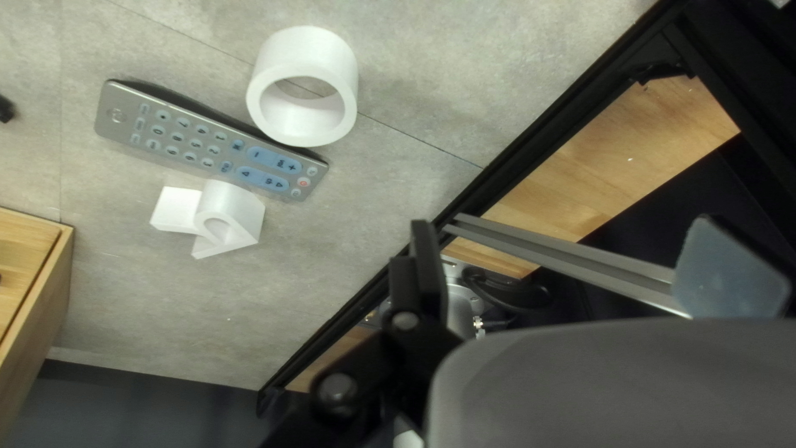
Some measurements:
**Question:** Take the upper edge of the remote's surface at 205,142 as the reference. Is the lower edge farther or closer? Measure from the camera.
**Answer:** Farther.

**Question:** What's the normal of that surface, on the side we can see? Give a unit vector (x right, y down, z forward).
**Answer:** [0.11, 0.78, -0.62]

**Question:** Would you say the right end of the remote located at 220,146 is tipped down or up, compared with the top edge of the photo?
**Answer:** Down.

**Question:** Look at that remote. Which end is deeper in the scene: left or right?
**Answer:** The right end.

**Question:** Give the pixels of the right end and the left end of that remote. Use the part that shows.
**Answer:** 320,187 and 99,97

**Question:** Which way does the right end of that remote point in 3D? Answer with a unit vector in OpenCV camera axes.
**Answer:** [0.79, 0.32, 0.52]

